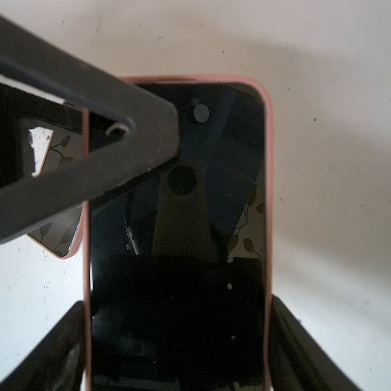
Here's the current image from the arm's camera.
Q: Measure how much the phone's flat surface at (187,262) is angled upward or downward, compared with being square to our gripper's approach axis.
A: Upward by 27°
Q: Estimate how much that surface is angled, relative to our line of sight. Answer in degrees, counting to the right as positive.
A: 2
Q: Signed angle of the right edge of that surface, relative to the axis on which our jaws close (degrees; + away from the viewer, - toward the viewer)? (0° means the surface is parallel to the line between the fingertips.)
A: -2
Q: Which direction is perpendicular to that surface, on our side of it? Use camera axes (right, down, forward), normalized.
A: (0.07, 0.04, -1.00)
